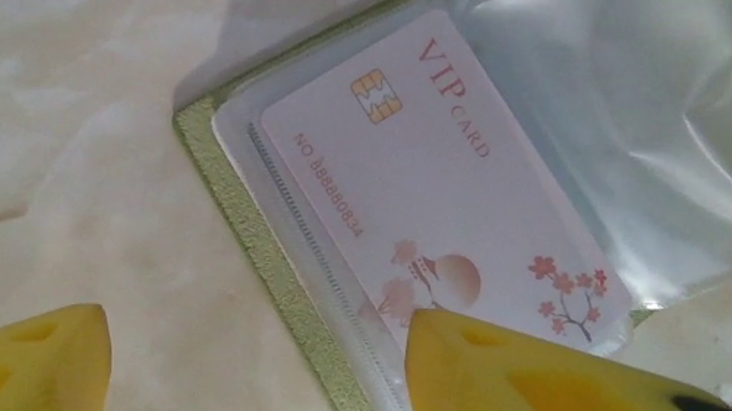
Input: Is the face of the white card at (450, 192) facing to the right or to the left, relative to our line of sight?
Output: Right.
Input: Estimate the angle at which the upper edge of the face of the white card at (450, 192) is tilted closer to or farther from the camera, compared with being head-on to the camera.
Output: 6 degrees farther.
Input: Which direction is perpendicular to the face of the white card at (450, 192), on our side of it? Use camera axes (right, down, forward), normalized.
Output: x=0.40, y=-0.06, z=-0.91
